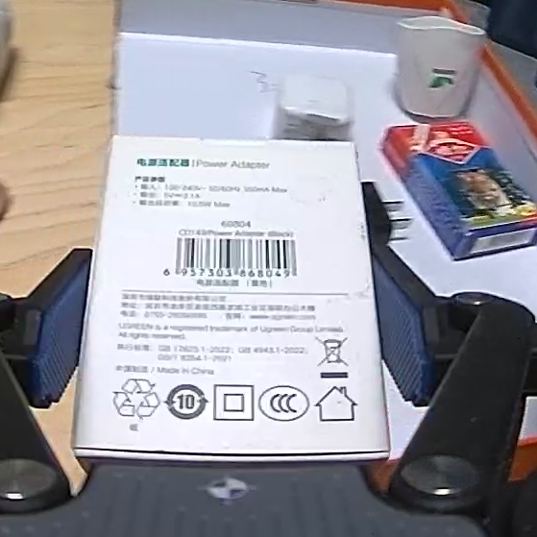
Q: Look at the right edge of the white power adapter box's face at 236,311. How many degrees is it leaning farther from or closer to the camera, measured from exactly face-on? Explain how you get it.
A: Normal (right, down, forward): x=0.06, y=-0.51, z=-0.86
Result: Farther by 2 degrees.
